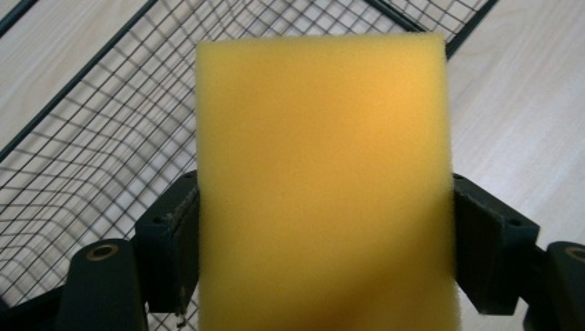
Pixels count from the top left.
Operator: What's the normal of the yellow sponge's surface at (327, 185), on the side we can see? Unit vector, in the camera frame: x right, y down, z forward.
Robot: [-0.02, -0.01, -1.00]
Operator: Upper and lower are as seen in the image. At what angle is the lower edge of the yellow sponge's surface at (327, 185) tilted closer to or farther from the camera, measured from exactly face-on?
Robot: Farther from the camera by 4 deg
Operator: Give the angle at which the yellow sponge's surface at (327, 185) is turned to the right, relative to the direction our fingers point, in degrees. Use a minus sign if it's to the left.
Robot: -1
